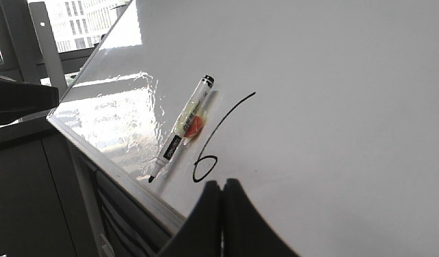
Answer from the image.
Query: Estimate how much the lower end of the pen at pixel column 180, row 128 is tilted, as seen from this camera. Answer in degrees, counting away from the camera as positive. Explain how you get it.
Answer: Ends: lower column 149, row 182; upper column 210, row 76
Axis, upper to lower (right, down, forward): [-0.46, 0.86, -0.23]
Result: -10
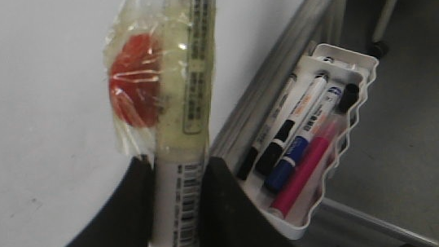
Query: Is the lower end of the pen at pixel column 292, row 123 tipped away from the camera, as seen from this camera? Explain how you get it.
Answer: Ends: lower column 258, row 172; upper column 326, row 73
Axis, upper to lower (right, down, forward): [-0.55, 0.66, -0.51]
Result: nope
